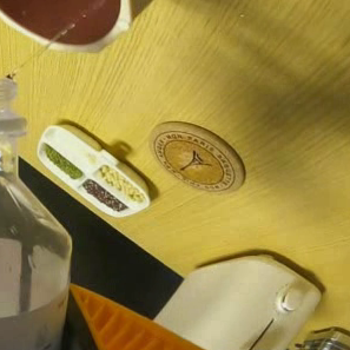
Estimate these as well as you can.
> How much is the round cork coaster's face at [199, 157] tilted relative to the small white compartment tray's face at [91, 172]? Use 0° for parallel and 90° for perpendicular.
3°
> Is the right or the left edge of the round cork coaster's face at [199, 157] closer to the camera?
the right edge
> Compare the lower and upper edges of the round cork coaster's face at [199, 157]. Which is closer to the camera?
the upper edge
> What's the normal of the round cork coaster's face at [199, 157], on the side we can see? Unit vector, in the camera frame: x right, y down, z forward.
[-0.48, 0.70, -0.53]
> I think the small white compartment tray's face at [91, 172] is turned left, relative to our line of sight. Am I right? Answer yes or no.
yes
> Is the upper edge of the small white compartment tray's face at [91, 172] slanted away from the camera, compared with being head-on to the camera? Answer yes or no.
no
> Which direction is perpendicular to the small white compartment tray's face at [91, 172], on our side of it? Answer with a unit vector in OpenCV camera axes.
[-0.50, 0.66, -0.56]
